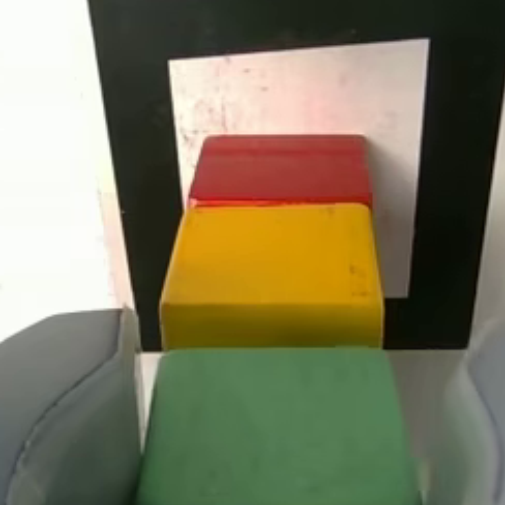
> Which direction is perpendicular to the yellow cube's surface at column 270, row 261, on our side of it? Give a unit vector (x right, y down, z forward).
(-0.01, -0.87, -0.49)
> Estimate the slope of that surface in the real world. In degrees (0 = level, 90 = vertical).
89°
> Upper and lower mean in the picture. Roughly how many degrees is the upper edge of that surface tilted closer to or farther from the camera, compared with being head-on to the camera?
Farther from the camera by 60°
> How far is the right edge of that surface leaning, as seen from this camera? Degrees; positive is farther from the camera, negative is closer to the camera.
0
